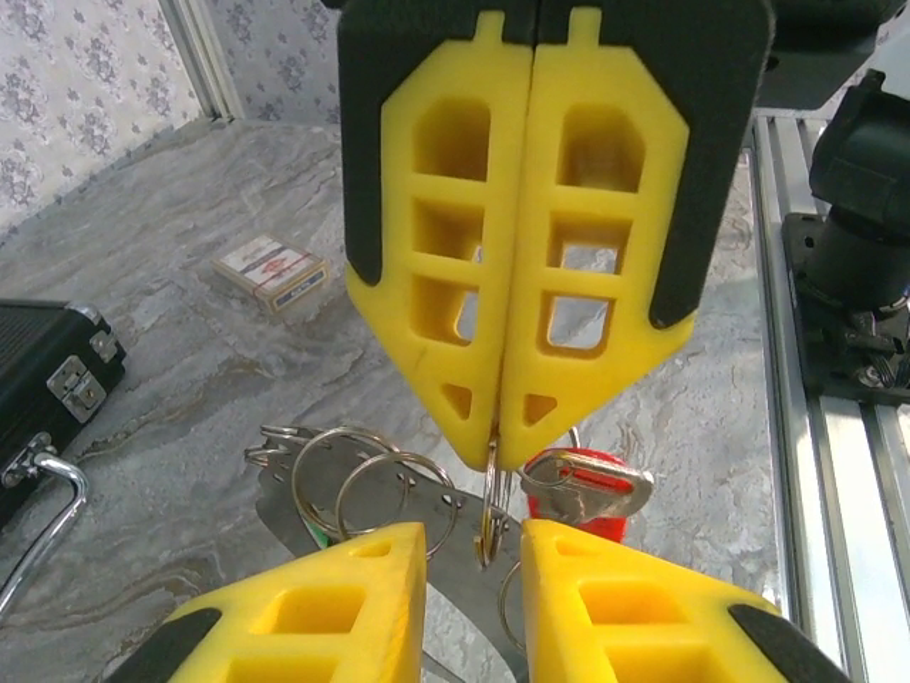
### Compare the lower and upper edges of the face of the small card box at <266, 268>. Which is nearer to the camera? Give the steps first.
Normal (right, down, forward): (-0.10, -0.71, -0.70)
Result: the lower edge

